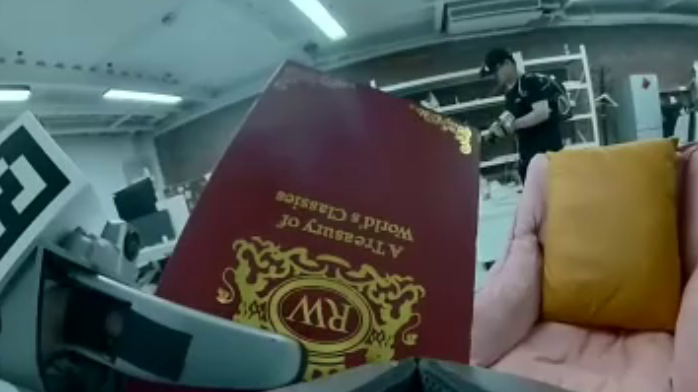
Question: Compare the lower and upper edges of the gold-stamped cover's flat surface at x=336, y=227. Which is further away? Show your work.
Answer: Normal (right, down, forward): (0.09, -0.48, -0.87)
Result: The upper edge

